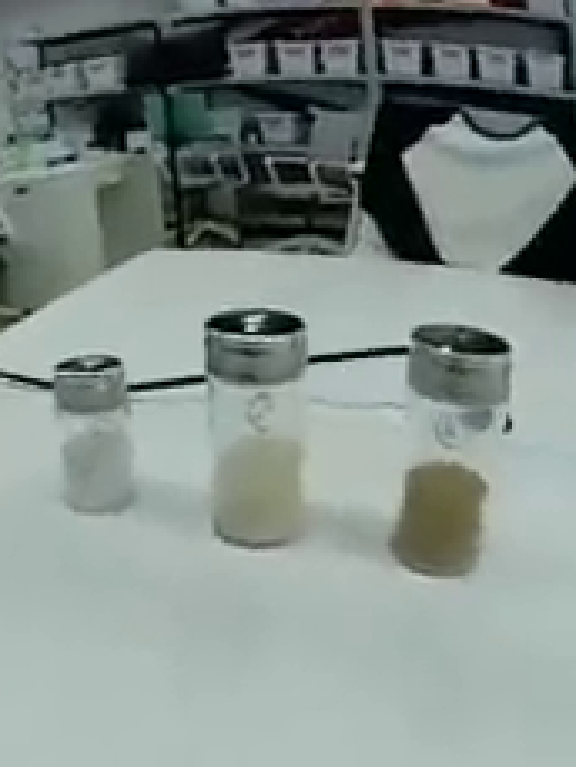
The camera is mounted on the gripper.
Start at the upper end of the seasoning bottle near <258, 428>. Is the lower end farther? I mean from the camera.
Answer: Yes
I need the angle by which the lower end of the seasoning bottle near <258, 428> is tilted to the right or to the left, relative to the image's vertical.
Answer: To the right by 2°
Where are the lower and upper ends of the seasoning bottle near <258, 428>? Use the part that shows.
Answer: <260, 547> and <253, 309>
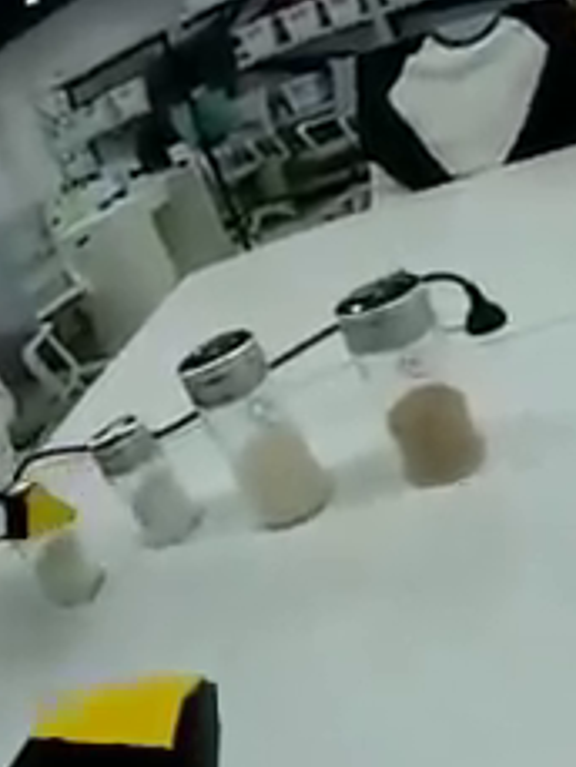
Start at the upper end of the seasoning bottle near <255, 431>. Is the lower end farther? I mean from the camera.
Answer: Yes
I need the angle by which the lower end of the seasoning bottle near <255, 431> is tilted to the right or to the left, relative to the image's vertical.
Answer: To the right by 31°
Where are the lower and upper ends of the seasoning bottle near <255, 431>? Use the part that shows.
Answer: <308, 517> and <205, 343>
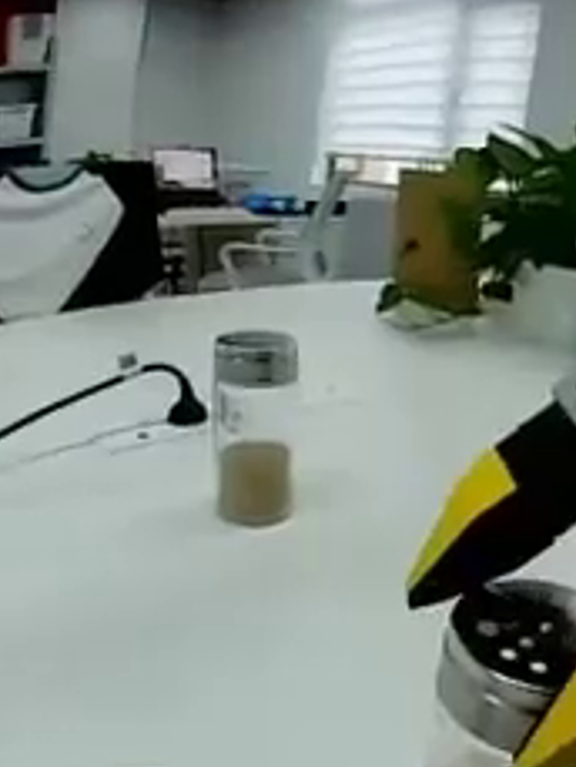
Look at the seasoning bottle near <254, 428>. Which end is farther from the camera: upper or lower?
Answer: The lower end
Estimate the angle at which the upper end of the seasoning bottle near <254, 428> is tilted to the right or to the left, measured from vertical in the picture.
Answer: To the right by 2°
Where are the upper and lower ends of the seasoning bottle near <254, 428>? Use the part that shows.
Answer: <258, 332> and <252, 524>
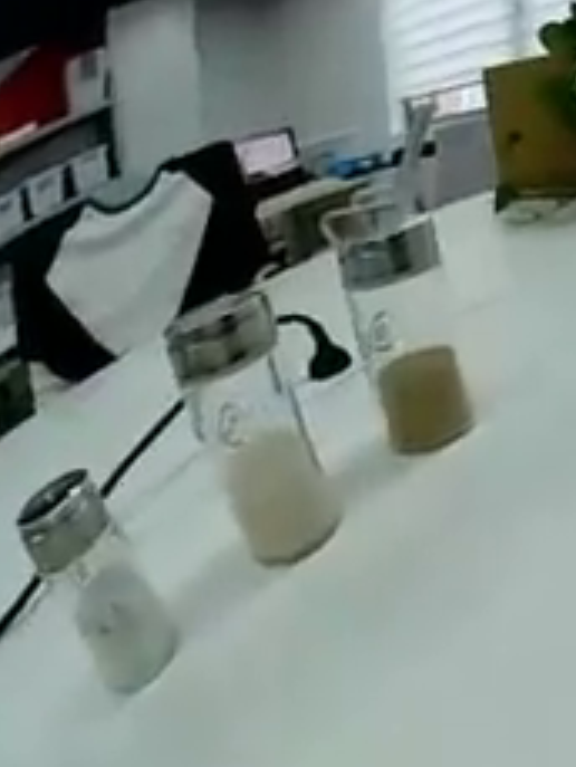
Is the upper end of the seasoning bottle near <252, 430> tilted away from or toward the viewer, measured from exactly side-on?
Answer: Toward the viewer
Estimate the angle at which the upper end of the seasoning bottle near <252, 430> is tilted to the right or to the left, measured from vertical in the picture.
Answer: To the left by 23°
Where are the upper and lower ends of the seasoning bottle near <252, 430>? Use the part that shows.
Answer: <204, 305> and <311, 552>
